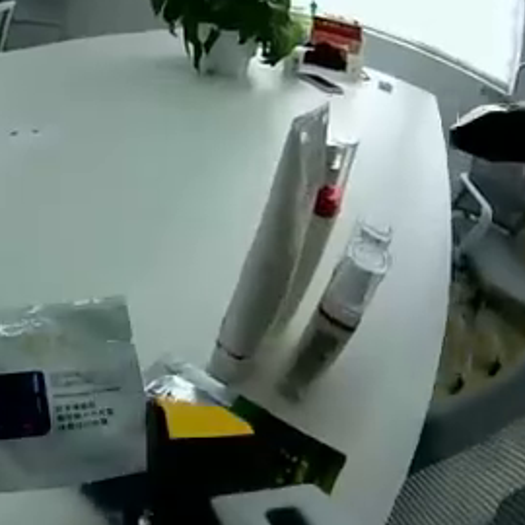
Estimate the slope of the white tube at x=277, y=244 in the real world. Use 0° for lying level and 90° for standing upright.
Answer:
89°.
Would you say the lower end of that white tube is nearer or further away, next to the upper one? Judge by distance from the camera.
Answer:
Further away.
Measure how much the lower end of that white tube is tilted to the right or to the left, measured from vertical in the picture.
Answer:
19° left.
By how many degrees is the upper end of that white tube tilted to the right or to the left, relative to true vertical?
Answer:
1° right.
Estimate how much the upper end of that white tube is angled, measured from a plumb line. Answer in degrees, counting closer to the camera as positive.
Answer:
-1
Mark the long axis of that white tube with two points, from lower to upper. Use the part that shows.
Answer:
x=218, y=380 and x=316, y=101
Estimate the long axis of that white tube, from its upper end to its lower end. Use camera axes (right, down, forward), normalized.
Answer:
(-0.29, 0.77, 0.57)
